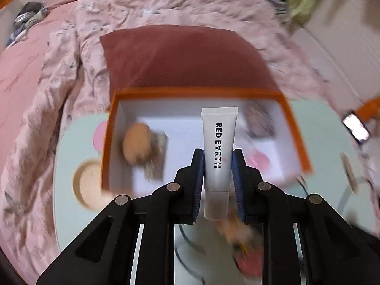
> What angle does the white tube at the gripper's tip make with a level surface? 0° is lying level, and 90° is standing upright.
30 deg
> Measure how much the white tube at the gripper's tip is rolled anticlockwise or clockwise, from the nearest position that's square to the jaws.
1 deg clockwise
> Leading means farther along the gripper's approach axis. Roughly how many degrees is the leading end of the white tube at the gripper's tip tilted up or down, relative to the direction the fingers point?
70 deg up
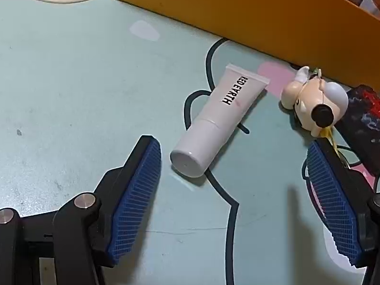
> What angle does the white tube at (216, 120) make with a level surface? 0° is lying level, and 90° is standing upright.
0 deg
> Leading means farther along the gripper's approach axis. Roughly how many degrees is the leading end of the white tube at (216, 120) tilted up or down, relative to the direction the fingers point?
18 deg up
